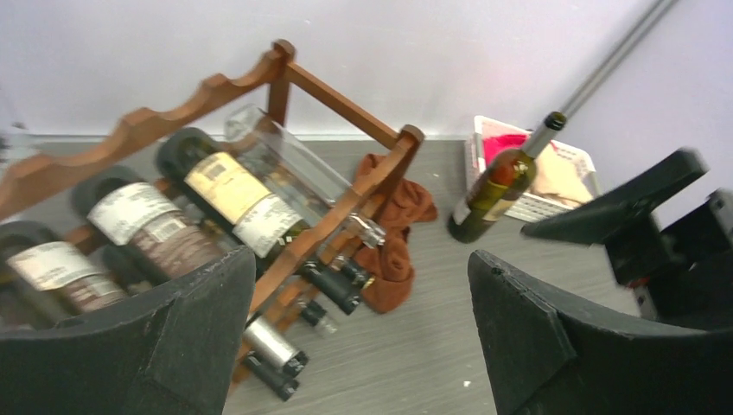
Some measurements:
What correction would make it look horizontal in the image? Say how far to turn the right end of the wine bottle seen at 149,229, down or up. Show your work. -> Ends: right 204,275; left 87,177
Result: Turn it up by 40°
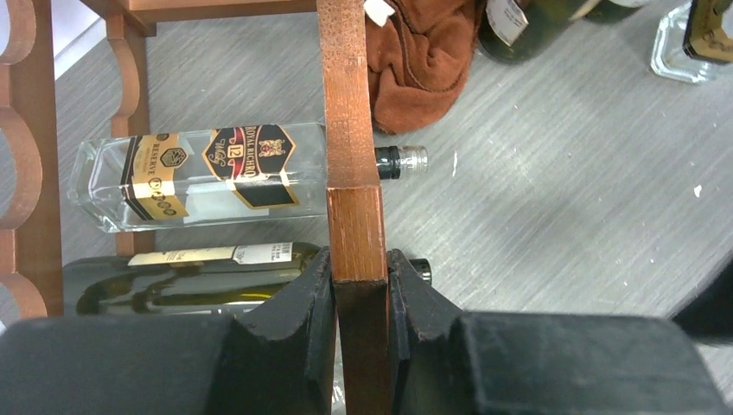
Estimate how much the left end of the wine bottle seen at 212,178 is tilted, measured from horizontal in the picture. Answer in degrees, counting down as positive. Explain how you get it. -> Ends: left 68,194; right 327,166
Result: 6
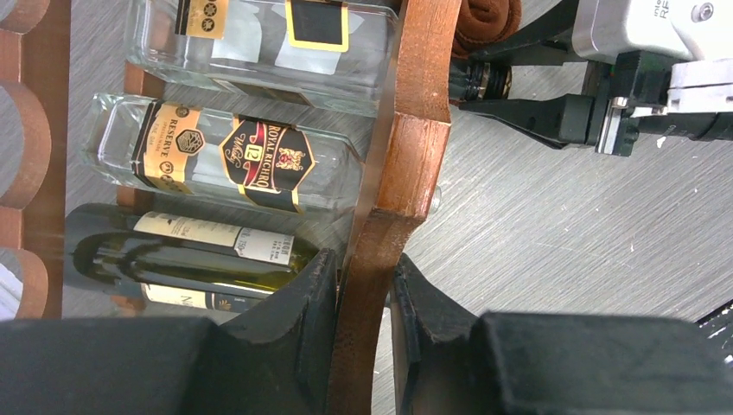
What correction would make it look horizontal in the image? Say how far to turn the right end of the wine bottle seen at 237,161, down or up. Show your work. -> Ends: right 360,184; left 84,132
Result: Turn it up by 11°
